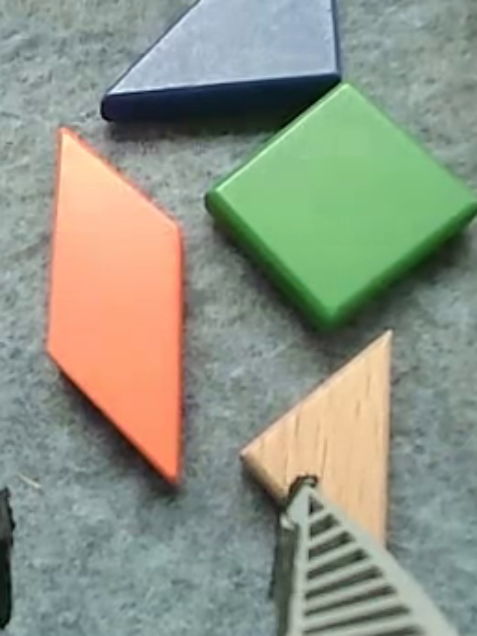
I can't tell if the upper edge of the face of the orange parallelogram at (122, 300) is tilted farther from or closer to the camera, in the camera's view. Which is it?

Farther.

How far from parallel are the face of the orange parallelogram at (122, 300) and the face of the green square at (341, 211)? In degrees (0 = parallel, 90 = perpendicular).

1°.

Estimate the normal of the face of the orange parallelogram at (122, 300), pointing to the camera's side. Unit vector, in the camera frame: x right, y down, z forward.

(0.01, -0.30, -0.95)

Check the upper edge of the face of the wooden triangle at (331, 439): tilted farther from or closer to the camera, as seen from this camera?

Farther.

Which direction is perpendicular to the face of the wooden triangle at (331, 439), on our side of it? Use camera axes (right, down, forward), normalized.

(0.03, -0.32, -0.95)

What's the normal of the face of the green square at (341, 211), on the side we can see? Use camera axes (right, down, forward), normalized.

(0.02, -0.31, -0.95)

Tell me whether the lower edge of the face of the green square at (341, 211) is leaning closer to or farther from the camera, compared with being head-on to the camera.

Closer.

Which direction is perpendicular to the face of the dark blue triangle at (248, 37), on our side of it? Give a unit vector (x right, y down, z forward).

(0.02, -0.30, -0.95)

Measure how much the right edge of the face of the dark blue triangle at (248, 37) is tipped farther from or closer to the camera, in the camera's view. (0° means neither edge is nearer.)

Farther by 1°.

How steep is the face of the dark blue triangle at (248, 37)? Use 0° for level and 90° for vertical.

1°.

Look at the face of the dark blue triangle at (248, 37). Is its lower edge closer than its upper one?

Yep.

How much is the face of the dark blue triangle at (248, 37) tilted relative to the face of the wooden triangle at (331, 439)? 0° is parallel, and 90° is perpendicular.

1°.

